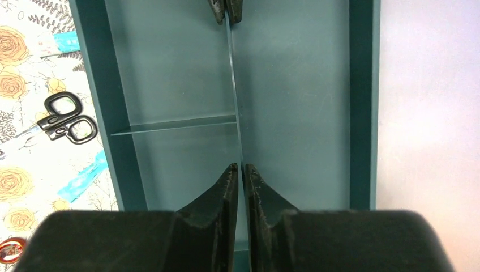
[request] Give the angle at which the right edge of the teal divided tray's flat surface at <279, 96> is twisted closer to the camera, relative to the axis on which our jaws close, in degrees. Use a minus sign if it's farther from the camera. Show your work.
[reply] Normal (right, down, forward): x=0.01, y=0.21, z=-0.98
Line between the fingertips: x=1.00, y=-0.01, z=-0.02
Result: -2
